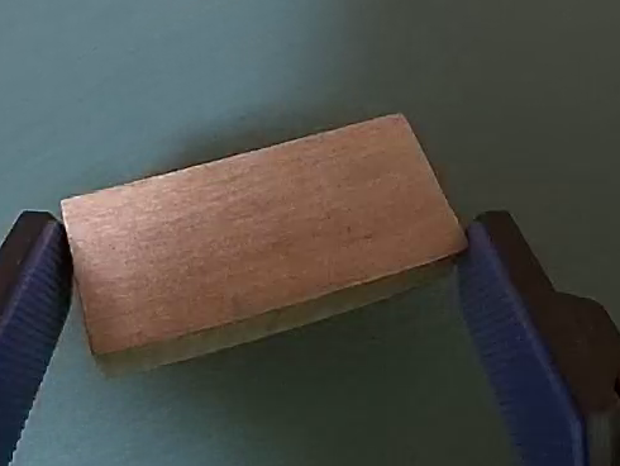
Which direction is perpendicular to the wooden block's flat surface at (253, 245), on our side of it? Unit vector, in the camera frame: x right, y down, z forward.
[0.07, -0.38, -0.92]
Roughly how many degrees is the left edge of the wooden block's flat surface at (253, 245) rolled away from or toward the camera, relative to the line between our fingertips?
1 degree toward the camera
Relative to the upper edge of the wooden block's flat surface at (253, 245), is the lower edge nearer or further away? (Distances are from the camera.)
nearer
